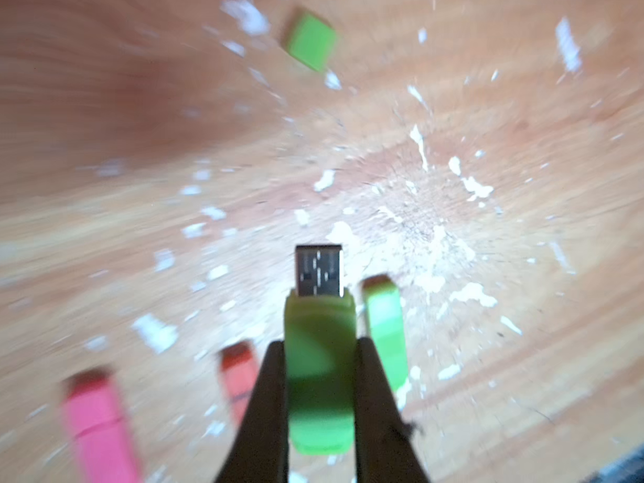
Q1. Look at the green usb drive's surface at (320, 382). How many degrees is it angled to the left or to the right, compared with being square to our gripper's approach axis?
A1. 0 degrees

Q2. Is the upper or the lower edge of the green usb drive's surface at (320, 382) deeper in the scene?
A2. Lower

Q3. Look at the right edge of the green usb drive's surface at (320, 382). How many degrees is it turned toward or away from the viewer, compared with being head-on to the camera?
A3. Toward by 1 degree

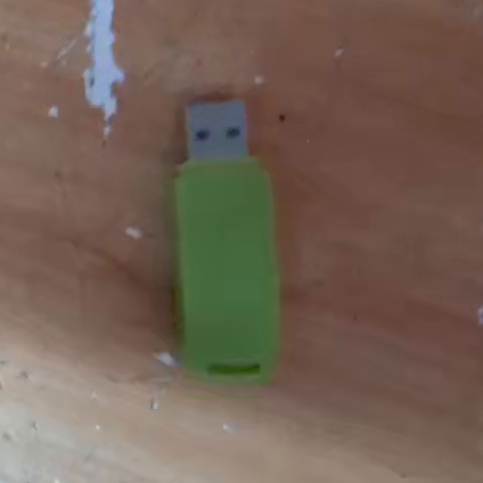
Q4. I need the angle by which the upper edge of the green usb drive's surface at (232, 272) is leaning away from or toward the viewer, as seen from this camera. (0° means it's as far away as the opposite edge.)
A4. Toward by 4 degrees

